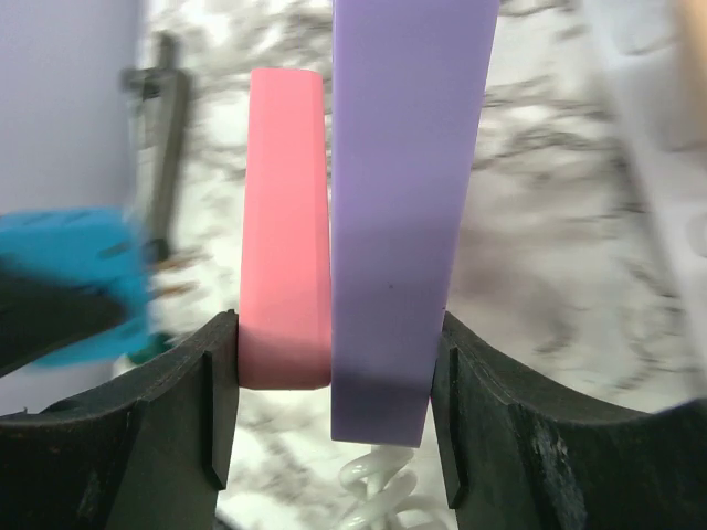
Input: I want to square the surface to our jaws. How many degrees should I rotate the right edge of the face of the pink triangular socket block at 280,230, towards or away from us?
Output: turn it 6° towards us
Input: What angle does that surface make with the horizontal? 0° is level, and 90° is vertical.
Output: 49°
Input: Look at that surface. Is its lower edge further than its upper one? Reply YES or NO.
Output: NO
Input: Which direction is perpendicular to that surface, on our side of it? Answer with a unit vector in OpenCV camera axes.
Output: (0.09, -0.42, -0.90)
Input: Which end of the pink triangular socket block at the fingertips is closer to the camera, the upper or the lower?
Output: lower
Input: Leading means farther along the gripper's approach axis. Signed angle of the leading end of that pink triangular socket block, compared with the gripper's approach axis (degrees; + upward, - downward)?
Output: 16
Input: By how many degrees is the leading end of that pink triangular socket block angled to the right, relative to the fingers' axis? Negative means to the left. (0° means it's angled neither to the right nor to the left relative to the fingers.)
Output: -3
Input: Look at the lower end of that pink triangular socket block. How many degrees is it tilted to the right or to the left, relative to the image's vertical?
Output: 0°
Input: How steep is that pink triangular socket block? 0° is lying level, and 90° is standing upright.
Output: 14°
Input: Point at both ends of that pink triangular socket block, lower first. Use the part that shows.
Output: 284,389 and 286,69
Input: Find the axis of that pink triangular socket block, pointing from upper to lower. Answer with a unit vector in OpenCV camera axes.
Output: (0.06, 0.91, -0.42)
